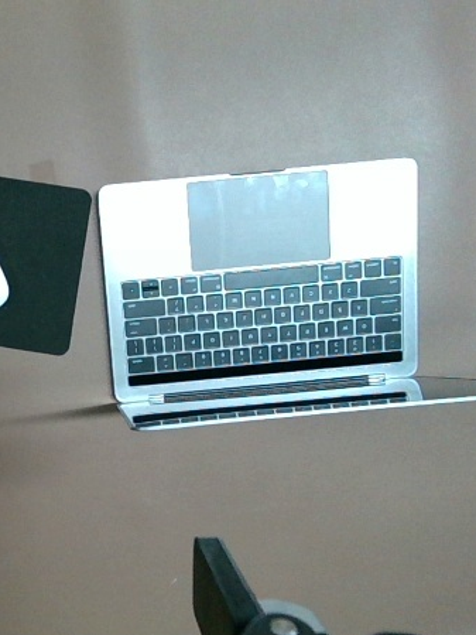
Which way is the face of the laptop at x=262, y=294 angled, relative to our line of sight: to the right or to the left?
right

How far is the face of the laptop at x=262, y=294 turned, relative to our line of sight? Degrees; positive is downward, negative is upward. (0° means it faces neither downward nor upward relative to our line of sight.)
3

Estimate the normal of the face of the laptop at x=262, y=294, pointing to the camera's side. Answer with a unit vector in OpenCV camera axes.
x=0.29, y=0.09, z=-0.95

